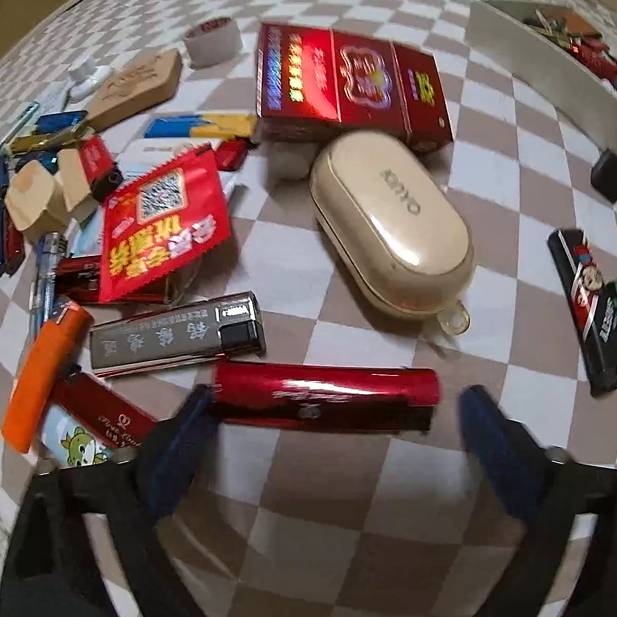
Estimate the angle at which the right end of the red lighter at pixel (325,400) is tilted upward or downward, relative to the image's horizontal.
Down by 4 deg
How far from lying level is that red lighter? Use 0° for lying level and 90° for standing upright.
1 deg
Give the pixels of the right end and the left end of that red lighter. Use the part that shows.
(439,403) and (212,387)
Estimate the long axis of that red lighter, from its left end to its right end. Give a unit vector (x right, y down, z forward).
(0.99, 0.07, -0.10)
